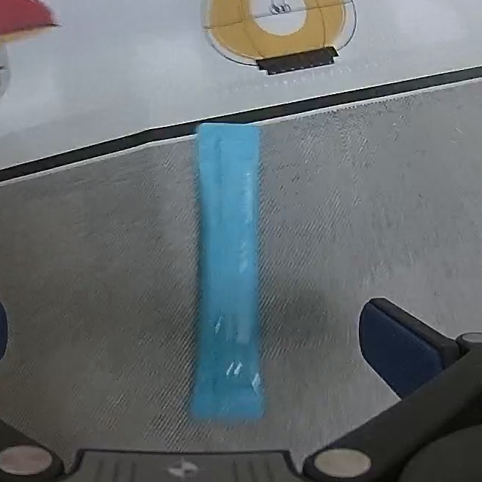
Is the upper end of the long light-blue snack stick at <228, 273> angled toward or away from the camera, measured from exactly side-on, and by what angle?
away by 10 degrees
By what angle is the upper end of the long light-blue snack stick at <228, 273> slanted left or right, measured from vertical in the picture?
right by 1 degree
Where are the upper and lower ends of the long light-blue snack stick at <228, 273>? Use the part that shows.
<229, 124> and <225, 421>
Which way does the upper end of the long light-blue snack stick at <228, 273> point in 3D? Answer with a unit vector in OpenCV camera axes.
(0.00, -0.98, 0.22)
